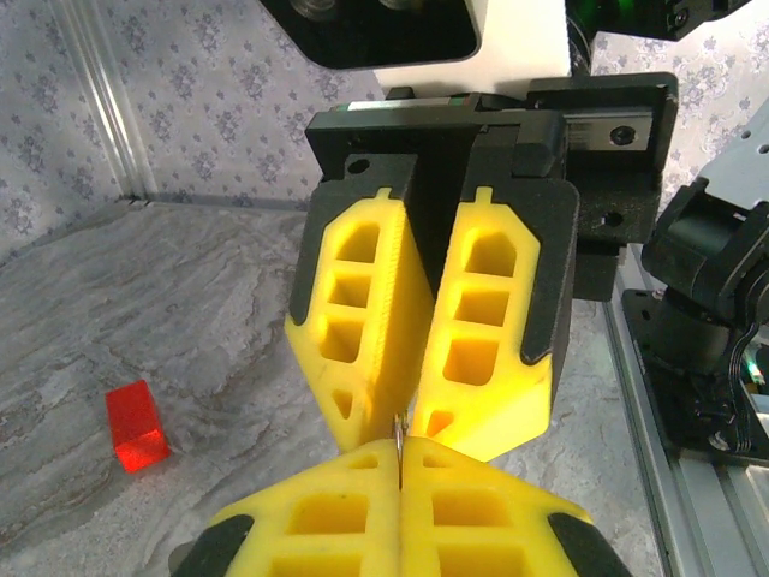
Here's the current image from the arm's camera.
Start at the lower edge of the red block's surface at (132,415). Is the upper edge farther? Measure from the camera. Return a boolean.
True
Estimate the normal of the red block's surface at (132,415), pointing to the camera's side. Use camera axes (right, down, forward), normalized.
(-0.03, -0.82, -0.57)
